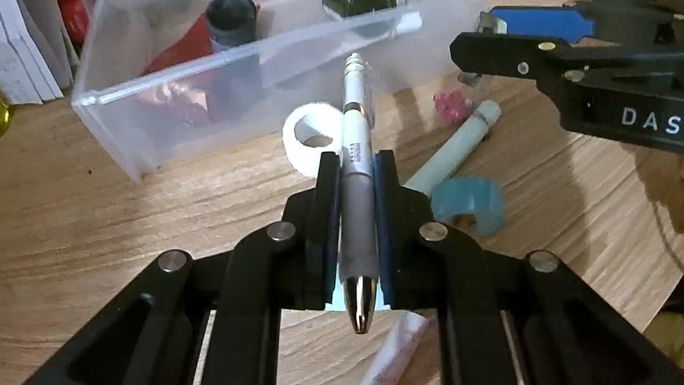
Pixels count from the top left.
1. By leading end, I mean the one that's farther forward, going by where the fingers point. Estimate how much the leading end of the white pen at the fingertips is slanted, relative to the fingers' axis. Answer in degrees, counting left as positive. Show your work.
Ends: upper (355, 53); lower (361, 333)
Axis, lower to upper (right, down, forward): (0.02, -0.80, 0.60)
Fingers: (0.03, -0.57, 0.82)
Result: 0
